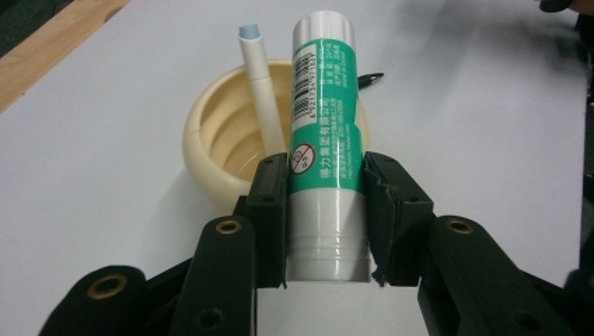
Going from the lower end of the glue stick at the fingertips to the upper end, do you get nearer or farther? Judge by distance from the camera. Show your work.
Ends: upper x=324, y=11; lower x=330, y=281
Axis, lower to upper (right, down, forward): [0.01, -0.94, 0.33]
Result: farther
